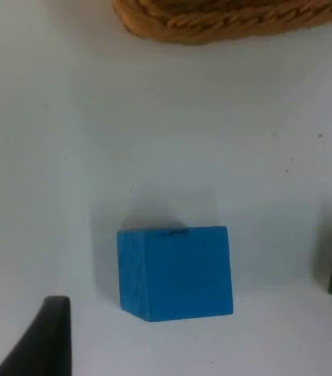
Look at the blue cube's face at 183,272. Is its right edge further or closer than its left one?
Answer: Further
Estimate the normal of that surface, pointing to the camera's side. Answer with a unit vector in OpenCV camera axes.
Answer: [0.36, -0.12, -0.92]
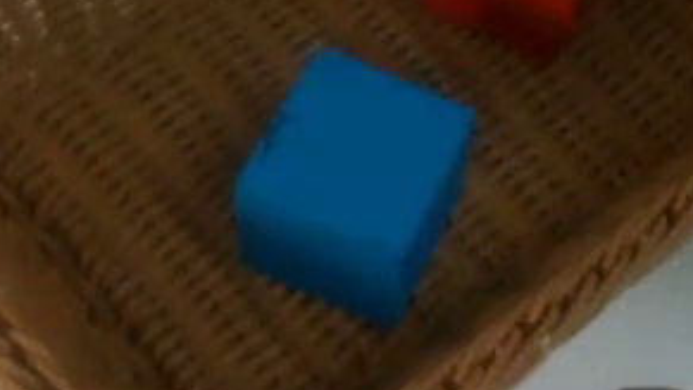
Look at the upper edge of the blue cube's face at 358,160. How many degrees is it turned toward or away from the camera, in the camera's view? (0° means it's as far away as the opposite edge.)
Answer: Away by 27 deg
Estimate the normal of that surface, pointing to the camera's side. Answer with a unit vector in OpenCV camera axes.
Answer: [0.00, -0.44, -0.90]
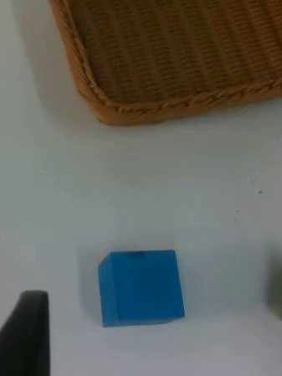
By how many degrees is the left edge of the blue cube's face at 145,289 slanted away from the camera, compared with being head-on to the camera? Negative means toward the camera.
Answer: -16
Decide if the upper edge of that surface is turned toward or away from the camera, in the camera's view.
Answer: Away
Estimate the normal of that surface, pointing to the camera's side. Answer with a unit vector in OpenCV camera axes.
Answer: [0.25, -0.36, -0.90]
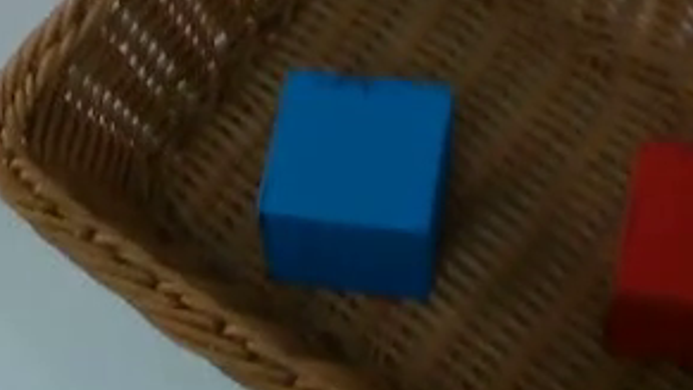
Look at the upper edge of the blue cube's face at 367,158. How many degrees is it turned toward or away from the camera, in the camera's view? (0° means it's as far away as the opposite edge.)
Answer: Away by 28 deg
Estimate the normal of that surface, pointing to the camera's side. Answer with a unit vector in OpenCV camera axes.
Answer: [-0.07, -0.45, -0.89]
